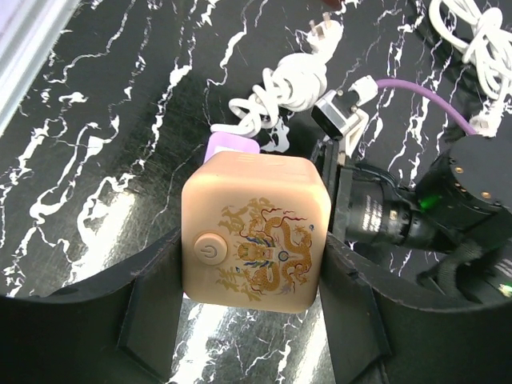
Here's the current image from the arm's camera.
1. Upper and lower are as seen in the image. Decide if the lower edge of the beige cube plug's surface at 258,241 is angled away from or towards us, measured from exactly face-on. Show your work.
Normal (right, down, forward): [0.00, 0.25, -0.97]
Result: away
